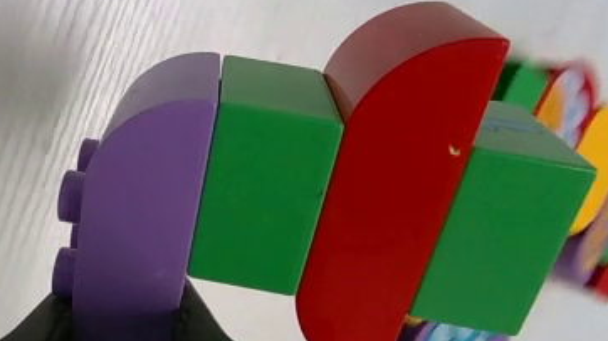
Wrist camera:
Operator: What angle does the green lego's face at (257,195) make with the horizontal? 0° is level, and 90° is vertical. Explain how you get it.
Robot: Normal (right, down, forward): x=0.01, y=0.32, z=-0.95
Up: x=0.60, y=0.21, z=-0.77
Result: 36 degrees.
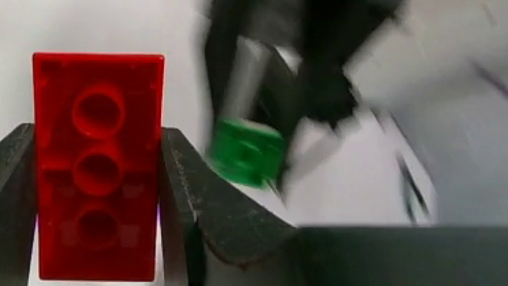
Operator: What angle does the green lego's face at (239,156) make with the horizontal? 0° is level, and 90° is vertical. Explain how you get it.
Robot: Normal (right, down, forward): x=0.13, y=0.26, z=-0.96
Up: x=0.83, y=-0.20, z=-0.53
Result: 56 degrees.
